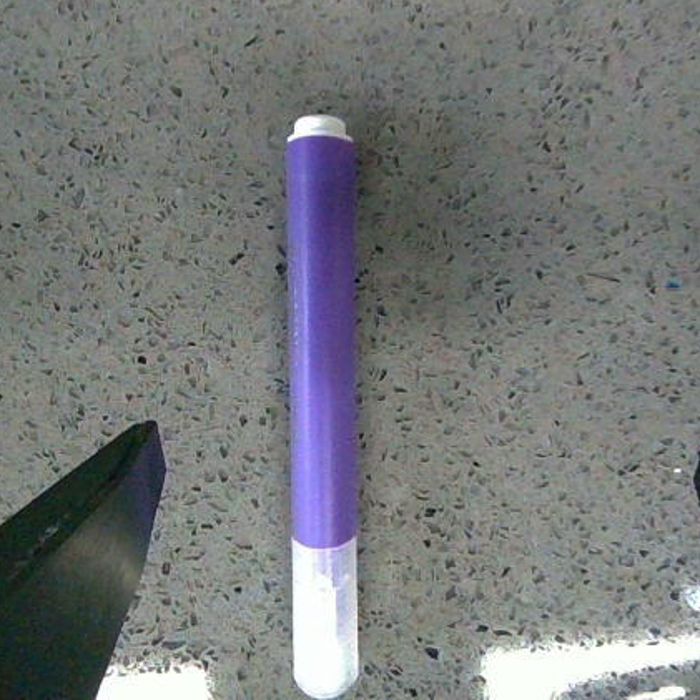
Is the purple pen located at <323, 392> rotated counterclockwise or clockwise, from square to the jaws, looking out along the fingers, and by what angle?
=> 2° counterclockwise
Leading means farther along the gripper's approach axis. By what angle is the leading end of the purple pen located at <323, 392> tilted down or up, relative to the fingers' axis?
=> 62° up
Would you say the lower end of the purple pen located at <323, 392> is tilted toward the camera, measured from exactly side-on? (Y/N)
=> N
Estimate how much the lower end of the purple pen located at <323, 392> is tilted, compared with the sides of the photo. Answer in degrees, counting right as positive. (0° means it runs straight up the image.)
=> 1
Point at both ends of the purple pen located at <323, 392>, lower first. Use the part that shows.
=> <328, 697> and <319, 115>
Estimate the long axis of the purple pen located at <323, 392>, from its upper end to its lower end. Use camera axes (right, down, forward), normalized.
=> [0.01, 0.99, 0.10]
